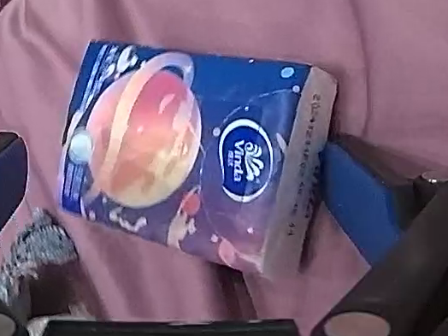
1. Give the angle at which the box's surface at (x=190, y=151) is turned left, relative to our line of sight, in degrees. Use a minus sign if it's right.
37
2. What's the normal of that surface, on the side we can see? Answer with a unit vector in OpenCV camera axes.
x=-0.56, y=-0.10, z=-0.82
